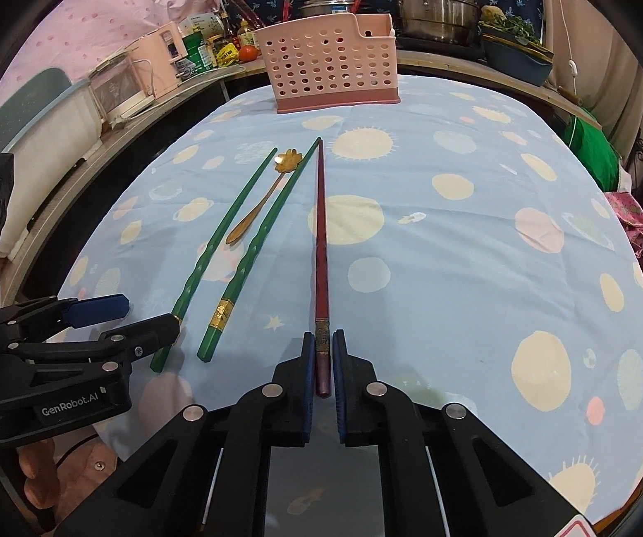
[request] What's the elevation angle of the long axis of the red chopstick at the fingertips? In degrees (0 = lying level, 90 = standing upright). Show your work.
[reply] Ends: upper column 320, row 139; lower column 323, row 398
Axis, lower to upper (right, down, forward): [-0.01, -0.80, 0.60]
Up: [-0.17, -0.57, -0.81]
Result: 1 deg
